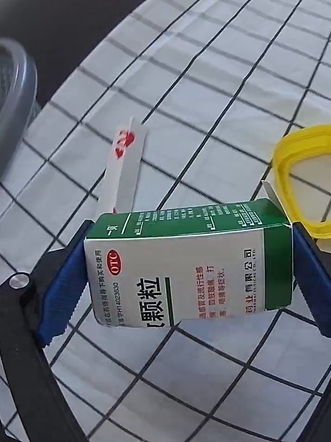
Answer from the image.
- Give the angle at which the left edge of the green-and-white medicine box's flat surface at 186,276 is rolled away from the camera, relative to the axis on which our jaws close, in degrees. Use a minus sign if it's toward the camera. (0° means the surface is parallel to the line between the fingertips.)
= -1
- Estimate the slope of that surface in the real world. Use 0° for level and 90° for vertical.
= 23°.
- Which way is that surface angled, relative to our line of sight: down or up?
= Down.
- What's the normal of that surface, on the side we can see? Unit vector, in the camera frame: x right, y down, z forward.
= [-0.08, 0.12, -0.99]
